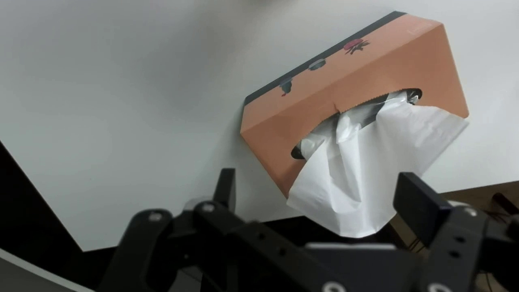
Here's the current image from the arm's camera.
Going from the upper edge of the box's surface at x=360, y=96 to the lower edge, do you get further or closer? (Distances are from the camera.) further
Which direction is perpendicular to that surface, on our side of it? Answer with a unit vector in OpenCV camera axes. [-0.01, 0.50, -0.86]
